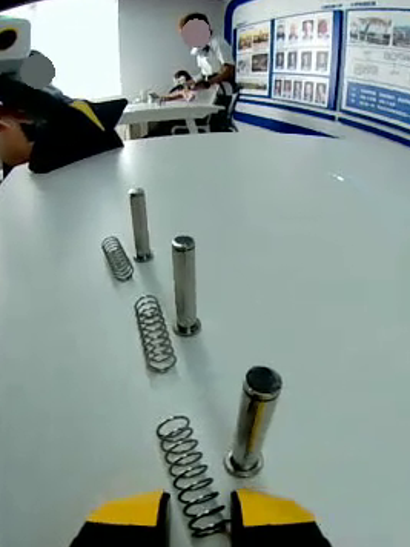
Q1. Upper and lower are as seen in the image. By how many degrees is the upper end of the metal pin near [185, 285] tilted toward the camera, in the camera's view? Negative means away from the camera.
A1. 37

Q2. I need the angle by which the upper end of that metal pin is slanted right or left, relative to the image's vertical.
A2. 4 degrees left.

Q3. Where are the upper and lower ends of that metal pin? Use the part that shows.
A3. [182, 235] and [188, 335]

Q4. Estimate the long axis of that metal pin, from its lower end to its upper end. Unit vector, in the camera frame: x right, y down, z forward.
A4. (-0.01, -0.83, -0.56)

